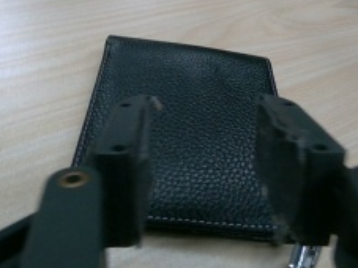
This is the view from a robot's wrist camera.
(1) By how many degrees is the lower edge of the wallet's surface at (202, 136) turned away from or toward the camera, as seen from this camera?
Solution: toward by 39 deg
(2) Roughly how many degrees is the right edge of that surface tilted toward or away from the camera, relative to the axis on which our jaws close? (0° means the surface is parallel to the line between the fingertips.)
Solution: away by 8 deg
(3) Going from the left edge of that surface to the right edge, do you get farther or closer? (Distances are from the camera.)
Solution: farther
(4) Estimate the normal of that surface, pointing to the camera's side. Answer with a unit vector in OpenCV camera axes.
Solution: (0.14, -0.62, -0.77)
